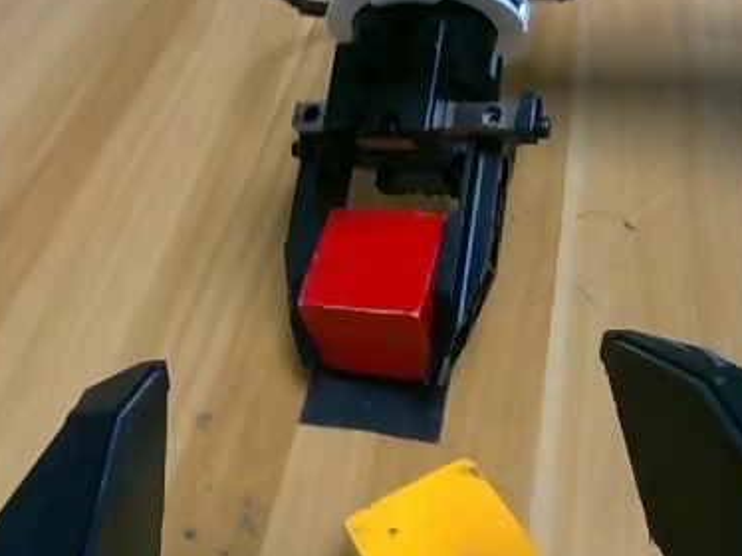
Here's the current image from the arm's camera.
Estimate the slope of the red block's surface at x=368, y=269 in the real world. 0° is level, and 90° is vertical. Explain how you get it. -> Normal (right, down, forward): x=-0.14, y=-0.61, z=-0.78
Up: x=-0.06, y=-0.65, z=-0.75
Result: 6°
